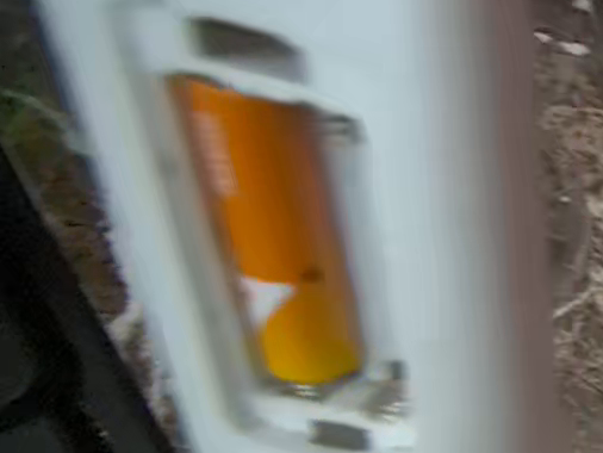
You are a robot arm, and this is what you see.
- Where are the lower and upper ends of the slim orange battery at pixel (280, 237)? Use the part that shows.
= (324, 385) and (233, 76)
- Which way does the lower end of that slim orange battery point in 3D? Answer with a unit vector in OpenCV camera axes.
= (0.14, 0.90, 0.41)
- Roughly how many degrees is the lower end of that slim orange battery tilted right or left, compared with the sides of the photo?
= right by 16°
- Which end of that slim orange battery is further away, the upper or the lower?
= the lower end
